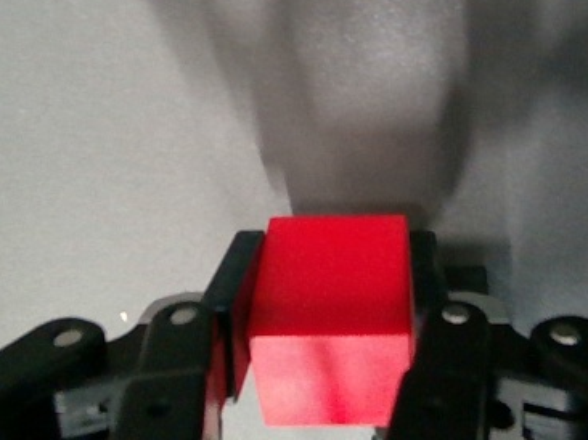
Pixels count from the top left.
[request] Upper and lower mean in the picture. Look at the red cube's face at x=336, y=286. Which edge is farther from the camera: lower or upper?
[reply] upper
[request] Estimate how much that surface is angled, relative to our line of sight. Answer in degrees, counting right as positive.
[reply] -4
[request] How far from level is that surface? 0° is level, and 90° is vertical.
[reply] 87°
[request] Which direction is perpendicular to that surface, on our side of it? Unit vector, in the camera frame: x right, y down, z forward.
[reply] (-0.10, -0.65, -0.76)
